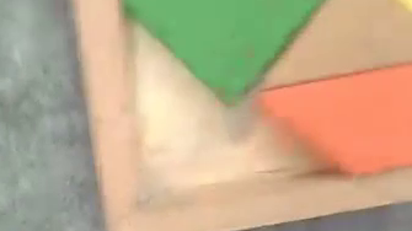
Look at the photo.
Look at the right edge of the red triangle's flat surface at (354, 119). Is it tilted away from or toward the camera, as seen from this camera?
Away.
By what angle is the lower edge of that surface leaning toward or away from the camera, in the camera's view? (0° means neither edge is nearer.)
12 degrees away.
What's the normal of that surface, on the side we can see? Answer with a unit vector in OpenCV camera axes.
x=0.37, y=0.15, z=-0.92
